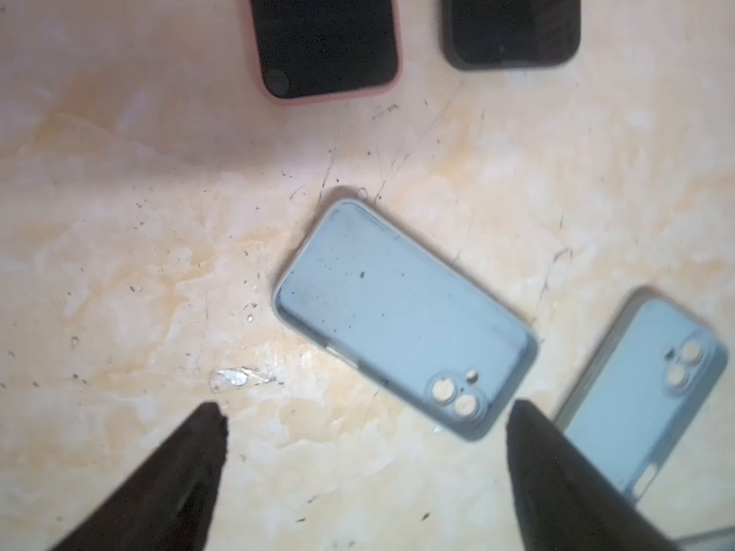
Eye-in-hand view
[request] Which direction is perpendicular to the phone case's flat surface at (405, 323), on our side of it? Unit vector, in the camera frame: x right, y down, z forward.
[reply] x=0.13, y=0.28, z=-0.95
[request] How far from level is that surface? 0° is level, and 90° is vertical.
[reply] 0 deg
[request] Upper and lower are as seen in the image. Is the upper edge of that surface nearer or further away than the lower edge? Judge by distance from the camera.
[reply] nearer
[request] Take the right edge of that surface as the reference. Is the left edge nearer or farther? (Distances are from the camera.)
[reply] nearer
